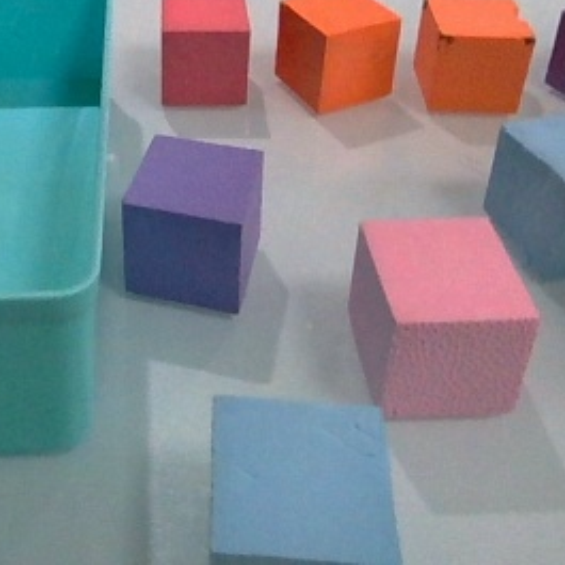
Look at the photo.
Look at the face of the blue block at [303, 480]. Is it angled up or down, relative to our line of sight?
up
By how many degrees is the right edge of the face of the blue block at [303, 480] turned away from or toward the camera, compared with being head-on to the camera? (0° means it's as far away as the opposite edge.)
away by 7°
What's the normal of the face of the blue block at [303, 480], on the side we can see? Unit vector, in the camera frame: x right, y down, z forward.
[0.08, -0.69, -0.72]
